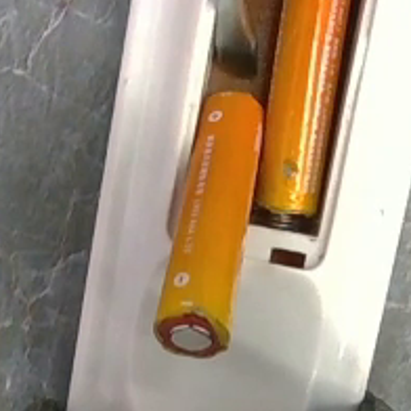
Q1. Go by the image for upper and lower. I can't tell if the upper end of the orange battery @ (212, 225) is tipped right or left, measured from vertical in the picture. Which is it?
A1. right

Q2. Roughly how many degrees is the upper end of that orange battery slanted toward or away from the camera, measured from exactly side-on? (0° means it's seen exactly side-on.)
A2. away by 36°

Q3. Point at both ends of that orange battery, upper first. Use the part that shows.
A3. (237, 91) and (187, 355)

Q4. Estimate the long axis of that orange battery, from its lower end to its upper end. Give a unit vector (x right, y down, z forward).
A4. [0.16, -0.80, 0.58]

